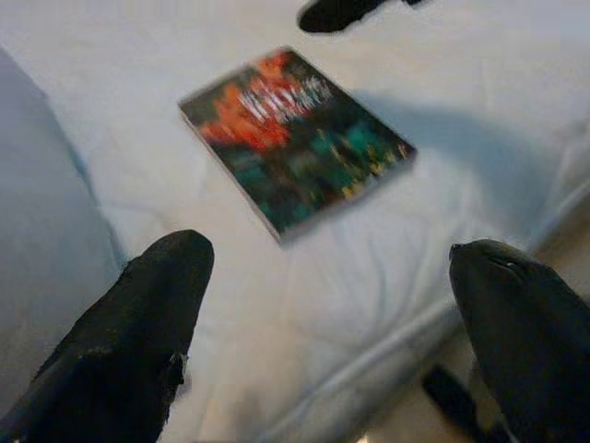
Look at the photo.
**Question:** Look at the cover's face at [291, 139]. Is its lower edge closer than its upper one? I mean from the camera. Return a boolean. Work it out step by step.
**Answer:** Normal (right, down, forward): x=-0.09, y=-0.52, z=-0.85
Result: true

